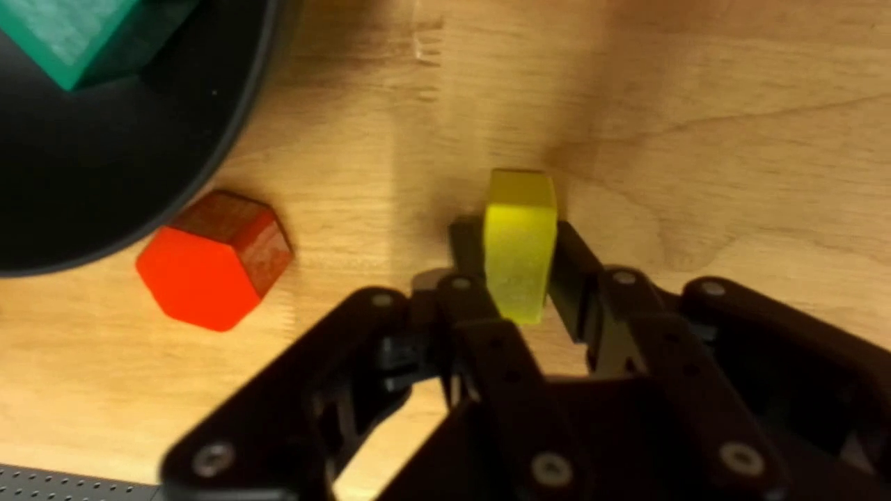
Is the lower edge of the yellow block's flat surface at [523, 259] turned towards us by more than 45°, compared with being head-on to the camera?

no

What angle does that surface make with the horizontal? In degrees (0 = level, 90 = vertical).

6°

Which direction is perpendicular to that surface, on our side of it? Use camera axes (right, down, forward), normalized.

x=-0.07, y=0.37, z=-0.93

